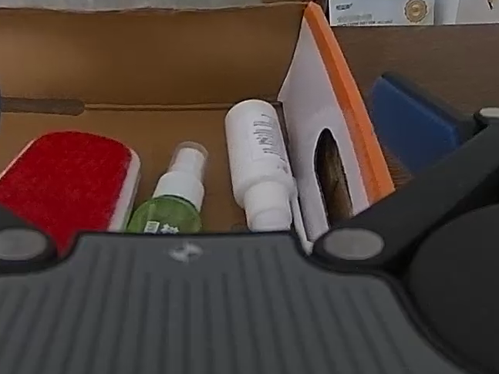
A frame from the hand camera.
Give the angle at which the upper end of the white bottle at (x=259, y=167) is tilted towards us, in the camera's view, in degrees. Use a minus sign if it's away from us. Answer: -39
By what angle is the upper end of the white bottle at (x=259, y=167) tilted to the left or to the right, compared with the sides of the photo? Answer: to the left by 10 degrees
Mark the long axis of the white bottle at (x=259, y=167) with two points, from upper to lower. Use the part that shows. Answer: (x=247, y=100) and (x=271, y=233)
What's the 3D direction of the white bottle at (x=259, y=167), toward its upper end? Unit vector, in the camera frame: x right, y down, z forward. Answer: (-0.13, -0.79, 0.60)
